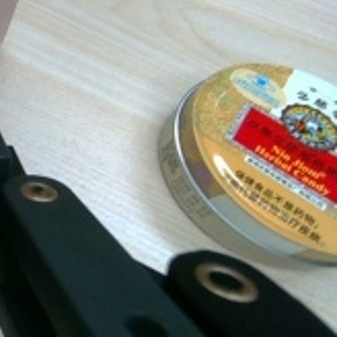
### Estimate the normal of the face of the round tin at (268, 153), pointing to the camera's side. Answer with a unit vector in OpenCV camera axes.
x=0.46, y=-0.40, z=-0.79

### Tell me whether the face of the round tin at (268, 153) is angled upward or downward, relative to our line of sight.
up

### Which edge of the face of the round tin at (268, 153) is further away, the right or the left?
right

